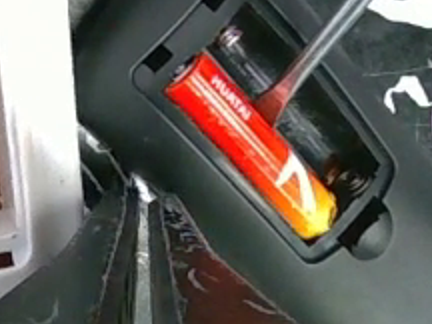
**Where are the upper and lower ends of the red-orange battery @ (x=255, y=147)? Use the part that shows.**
(x=183, y=68) and (x=328, y=229)

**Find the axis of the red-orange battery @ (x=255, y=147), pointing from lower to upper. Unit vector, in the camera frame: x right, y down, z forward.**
(-0.61, -0.65, -0.46)

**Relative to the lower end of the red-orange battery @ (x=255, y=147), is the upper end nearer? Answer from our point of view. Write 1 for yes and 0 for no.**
1

